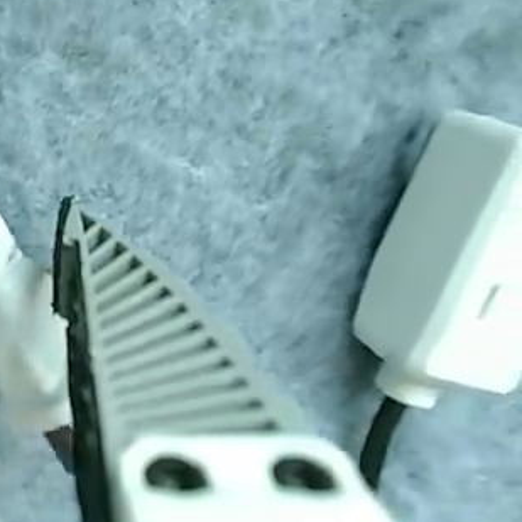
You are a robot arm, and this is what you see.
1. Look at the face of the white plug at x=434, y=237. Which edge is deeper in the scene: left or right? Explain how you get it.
Normal (right, down, forward): x=-0.70, y=-0.17, z=-0.70
Result: Left
